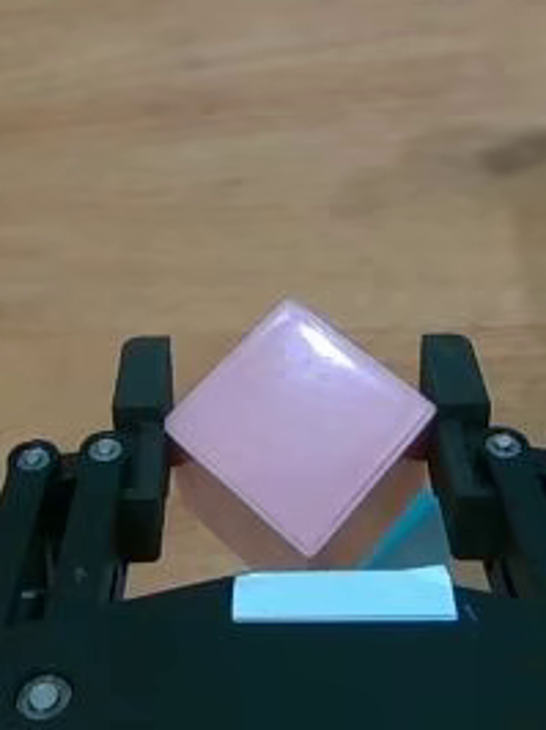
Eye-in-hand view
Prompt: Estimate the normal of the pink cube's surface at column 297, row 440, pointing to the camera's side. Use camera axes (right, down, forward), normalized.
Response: (-0.03, -0.47, -0.88)

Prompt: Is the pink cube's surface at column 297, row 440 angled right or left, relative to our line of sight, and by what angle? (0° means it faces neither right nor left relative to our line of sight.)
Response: 1 degree left

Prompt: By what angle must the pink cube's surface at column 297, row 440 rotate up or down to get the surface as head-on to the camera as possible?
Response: Turn it 24 degrees down

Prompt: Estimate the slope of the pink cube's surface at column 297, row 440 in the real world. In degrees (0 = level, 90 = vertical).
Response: 13 degrees

